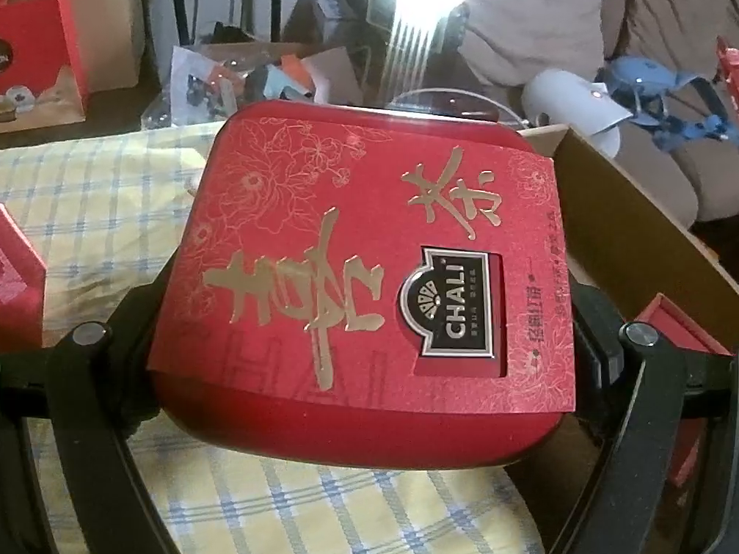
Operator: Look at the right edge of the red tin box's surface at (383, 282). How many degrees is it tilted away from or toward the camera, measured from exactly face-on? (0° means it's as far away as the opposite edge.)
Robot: 7° away.
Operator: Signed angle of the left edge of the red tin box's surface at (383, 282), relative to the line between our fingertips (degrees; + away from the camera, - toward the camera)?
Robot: -4
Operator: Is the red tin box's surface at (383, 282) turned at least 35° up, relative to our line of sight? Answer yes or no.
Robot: No.
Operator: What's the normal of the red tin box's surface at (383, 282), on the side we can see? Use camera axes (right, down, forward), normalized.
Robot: [0.09, -0.36, -0.93]
